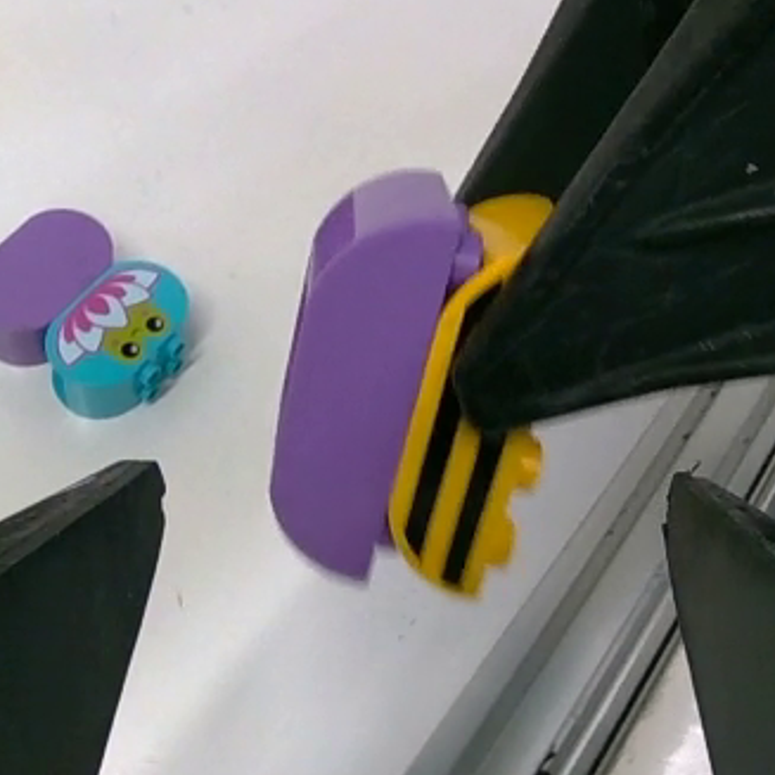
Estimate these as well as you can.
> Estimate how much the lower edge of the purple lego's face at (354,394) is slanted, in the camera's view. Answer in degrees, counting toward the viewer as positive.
-25
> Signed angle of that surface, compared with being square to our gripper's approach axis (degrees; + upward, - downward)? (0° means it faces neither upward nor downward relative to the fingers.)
26
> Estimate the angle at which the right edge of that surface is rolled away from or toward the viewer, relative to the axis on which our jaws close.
3° away
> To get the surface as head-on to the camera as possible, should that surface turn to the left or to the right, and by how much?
turn it 2° right
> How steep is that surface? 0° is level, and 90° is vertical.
51°
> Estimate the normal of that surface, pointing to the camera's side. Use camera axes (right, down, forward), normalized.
x=-0.01, y=0.41, z=-0.91
